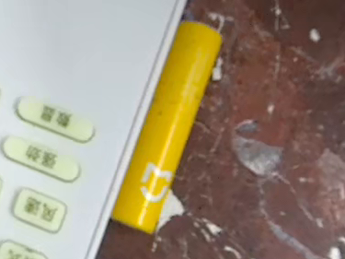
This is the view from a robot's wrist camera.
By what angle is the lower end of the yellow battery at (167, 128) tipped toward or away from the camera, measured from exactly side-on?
13 degrees toward
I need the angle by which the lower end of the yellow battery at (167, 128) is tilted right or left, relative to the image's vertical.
20 degrees left
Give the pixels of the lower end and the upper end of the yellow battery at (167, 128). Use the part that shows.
(132, 227) and (204, 25)
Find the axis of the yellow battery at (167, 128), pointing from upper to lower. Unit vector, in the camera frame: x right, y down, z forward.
x=-0.33, y=0.92, z=-0.23
